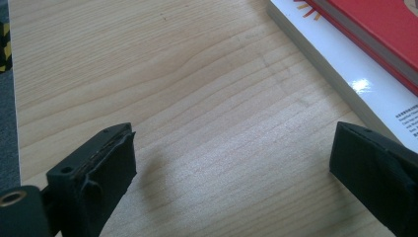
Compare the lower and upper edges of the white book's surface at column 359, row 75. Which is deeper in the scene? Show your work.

Normal (right, down, forward): x=-0.12, y=-0.38, z=-0.92
Result: The upper edge.

